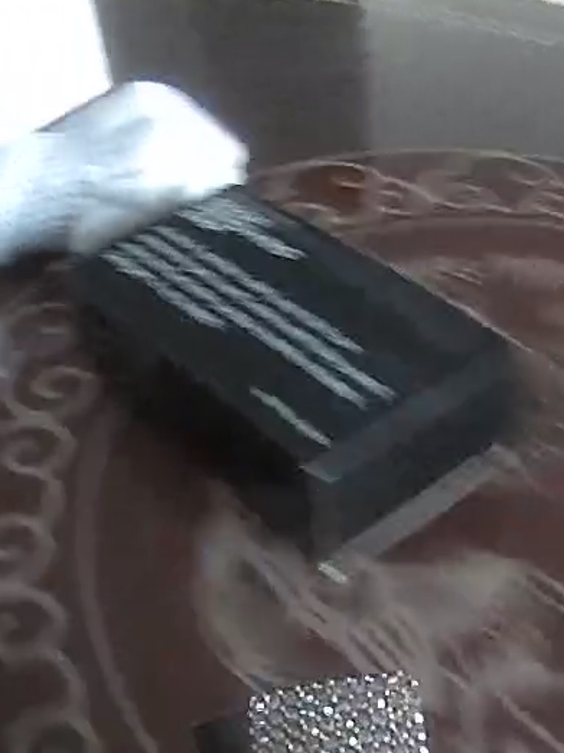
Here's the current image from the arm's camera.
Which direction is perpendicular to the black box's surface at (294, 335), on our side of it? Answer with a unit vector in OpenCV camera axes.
(-0.10, -0.73, -0.68)
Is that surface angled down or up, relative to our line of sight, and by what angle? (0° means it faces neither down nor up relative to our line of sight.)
50 degrees up.
